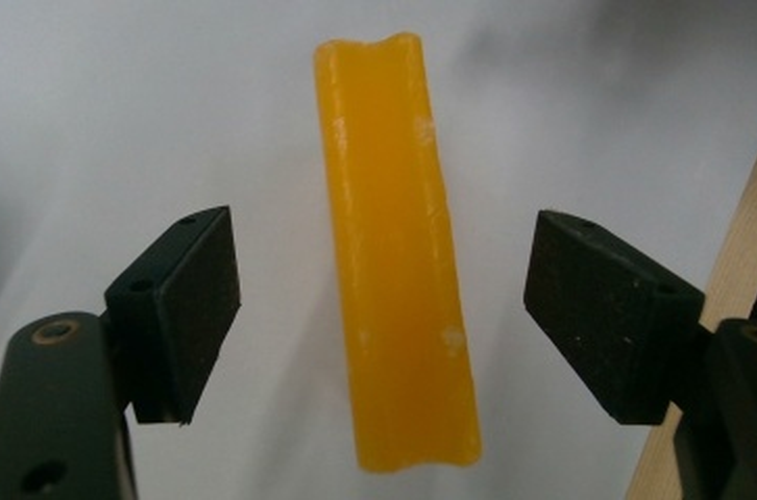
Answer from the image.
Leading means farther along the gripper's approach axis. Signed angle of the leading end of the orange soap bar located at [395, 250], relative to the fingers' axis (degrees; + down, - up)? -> -63
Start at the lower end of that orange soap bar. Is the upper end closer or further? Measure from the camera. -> further
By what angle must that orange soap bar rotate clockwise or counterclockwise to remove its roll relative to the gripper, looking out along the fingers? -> turn it 6° clockwise
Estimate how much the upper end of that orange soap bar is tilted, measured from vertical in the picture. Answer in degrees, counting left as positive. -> 6
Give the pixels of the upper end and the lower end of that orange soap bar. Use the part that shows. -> [371, 35] and [418, 468]
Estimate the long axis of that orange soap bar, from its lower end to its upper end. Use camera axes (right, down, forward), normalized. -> [-0.10, -0.98, 0.15]
